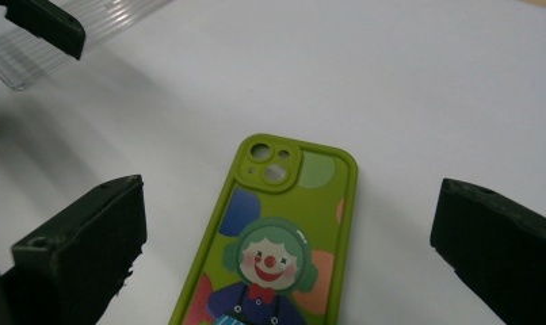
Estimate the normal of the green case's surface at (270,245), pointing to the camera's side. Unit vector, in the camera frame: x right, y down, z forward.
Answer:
[-0.03, -0.53, -0.85]
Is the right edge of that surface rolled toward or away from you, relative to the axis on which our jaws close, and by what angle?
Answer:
4 deg toward
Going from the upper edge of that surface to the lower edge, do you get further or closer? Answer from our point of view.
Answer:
closer
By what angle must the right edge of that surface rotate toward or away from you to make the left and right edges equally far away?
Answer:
turn it 2 deg away from me
